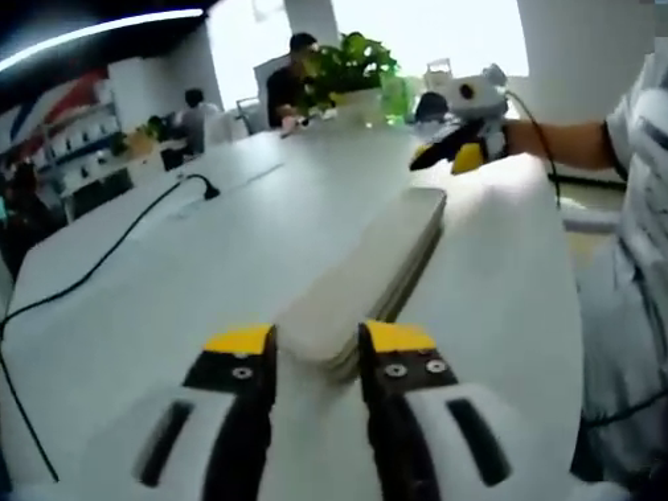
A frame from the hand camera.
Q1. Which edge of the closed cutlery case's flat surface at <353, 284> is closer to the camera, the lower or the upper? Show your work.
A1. Normal (right, down, forward): [-0.16, -0.81, -0.56]
Result: Lower

